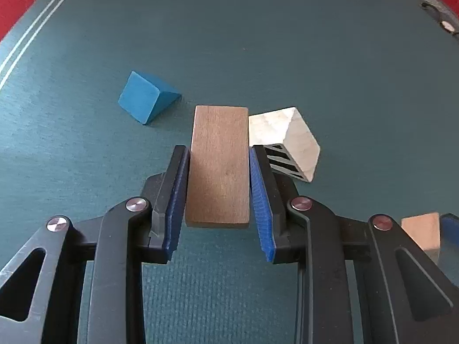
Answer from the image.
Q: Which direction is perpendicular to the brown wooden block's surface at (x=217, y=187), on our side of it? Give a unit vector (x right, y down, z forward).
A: x=-0.01, y=-0.21, z=-0.98
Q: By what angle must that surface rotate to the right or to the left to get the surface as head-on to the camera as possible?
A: Turn it right by 3°.
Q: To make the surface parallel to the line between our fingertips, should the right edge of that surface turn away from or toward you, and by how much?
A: Turn it away from me by 3°.
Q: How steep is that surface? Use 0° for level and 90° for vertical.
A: 15°.
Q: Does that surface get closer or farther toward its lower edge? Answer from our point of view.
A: Closer.
